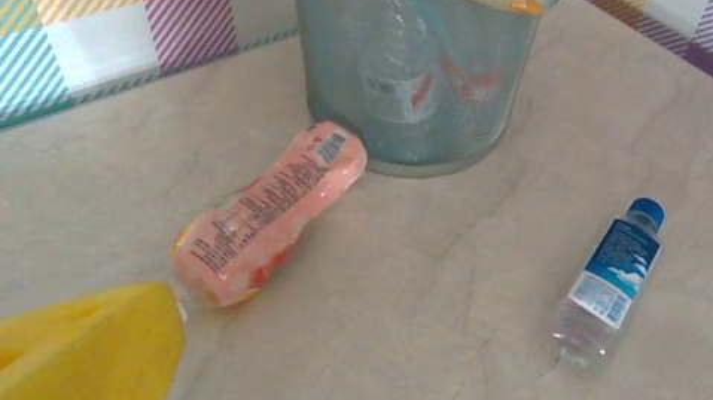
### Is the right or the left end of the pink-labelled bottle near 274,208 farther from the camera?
right

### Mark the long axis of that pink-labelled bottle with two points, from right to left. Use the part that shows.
352,133 and 187,293

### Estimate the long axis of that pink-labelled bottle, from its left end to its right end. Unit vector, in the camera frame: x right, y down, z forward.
[0.56, -0.63, 0.53]

